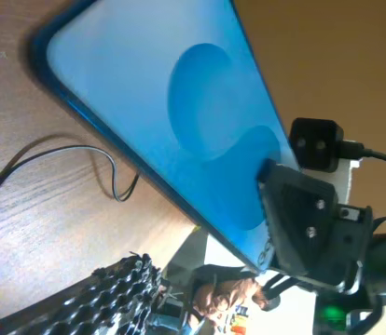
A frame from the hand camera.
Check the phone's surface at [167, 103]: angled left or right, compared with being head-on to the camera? right
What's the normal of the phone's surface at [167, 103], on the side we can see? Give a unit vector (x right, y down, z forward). x=0.73, y=0.13, z=-0.67
